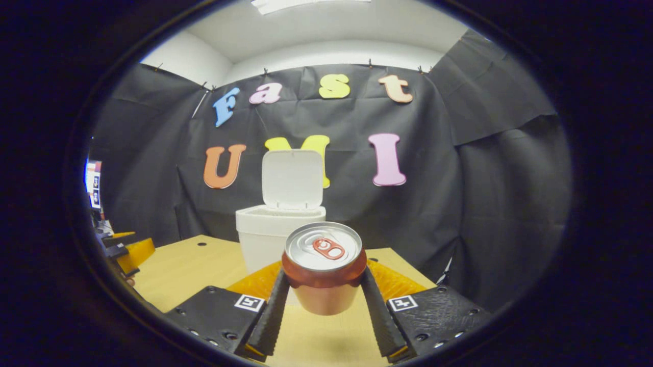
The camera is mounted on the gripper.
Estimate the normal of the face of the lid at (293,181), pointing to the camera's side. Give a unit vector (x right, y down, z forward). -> x=-0.01, y=0.01, z=-1.00
